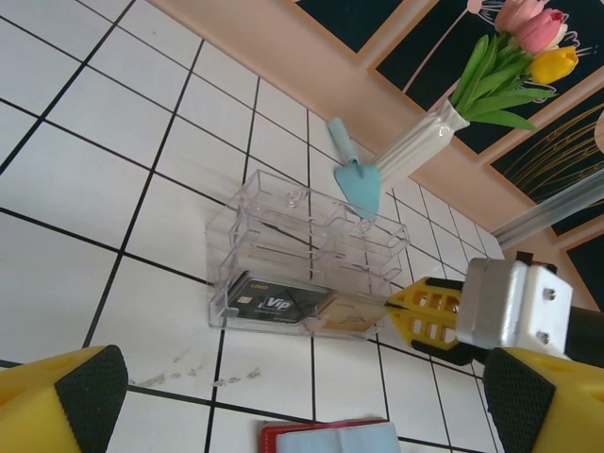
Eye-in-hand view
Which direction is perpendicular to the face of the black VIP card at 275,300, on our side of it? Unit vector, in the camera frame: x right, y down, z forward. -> x=0.27, y=0.69, z=-0.67
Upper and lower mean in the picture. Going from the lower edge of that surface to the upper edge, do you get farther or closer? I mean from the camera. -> closer
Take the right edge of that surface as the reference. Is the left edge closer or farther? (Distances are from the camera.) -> closer
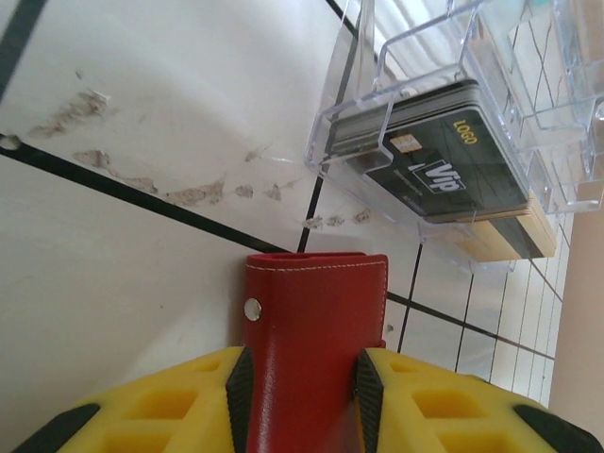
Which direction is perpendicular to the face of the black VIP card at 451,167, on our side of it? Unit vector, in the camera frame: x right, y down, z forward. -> x=-0.11, y=0.94, z=-0.31
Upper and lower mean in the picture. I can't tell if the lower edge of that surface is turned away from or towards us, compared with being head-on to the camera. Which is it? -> away
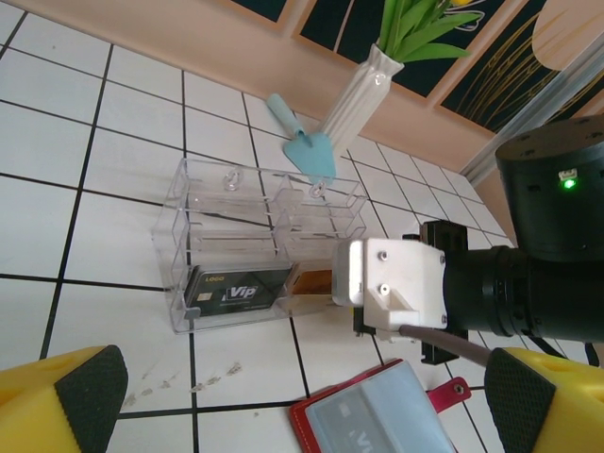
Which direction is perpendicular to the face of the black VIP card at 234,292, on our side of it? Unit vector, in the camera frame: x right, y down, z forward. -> x=0.46, y=0.61, z=-0.64
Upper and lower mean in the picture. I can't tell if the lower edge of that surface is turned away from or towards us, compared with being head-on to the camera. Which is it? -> away
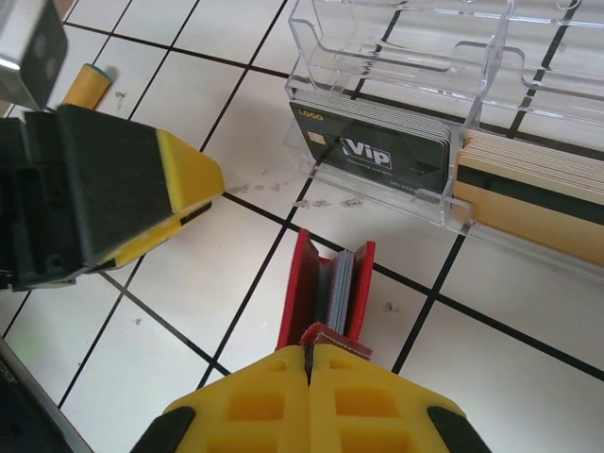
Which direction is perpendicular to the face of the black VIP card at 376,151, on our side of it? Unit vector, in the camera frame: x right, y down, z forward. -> x=-0.53, y=0.81, z=-0.24
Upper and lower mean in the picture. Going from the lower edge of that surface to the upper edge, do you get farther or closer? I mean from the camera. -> closer
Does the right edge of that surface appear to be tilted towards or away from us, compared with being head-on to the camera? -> towards
